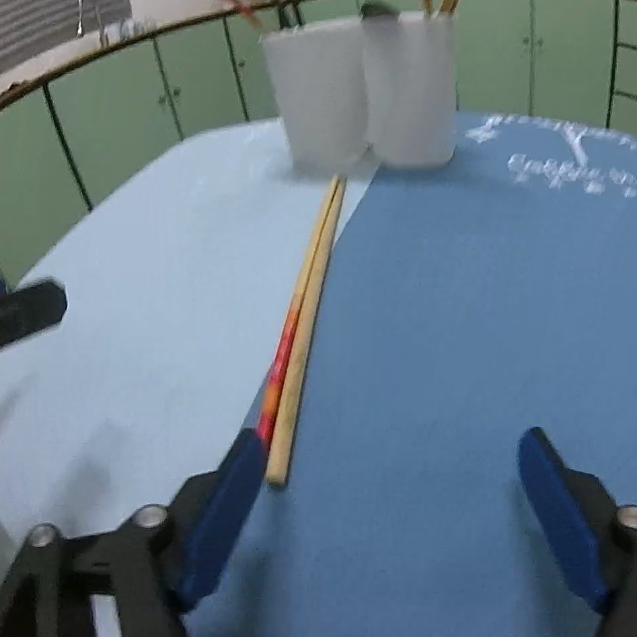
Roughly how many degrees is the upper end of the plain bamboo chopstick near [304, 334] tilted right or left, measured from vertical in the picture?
right by 12 degrees
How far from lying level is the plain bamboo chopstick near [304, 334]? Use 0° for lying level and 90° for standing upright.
1 degree
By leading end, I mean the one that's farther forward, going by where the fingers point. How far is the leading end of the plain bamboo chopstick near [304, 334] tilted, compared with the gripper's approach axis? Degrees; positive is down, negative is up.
-30
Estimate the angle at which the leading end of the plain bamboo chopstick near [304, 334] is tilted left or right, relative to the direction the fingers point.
right by 1 degree
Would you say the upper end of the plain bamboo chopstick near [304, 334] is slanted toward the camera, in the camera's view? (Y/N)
N
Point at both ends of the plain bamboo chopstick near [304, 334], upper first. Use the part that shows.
[341, 183] and [275, 486]
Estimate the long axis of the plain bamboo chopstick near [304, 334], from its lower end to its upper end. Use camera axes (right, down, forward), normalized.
[0.14, -0.68, 0.72]
